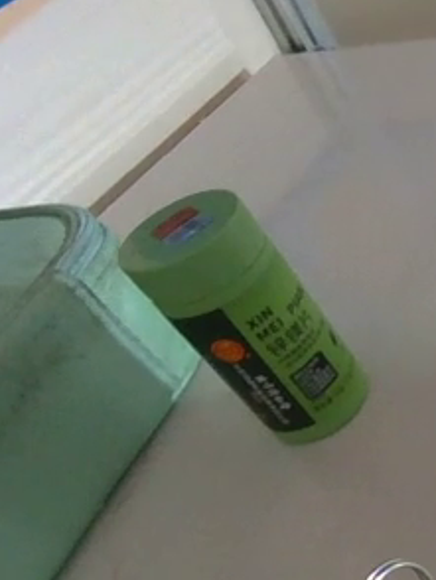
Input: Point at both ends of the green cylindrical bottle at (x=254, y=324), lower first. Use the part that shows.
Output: (x=339, y=429) and (x=162, y=210)
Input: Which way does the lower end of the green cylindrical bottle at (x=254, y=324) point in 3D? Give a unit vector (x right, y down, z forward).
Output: [0.54, 0.74, 0.39]
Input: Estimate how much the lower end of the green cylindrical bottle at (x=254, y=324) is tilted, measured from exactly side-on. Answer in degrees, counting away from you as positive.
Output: 27
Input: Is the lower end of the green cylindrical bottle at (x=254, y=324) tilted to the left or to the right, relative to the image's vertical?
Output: right
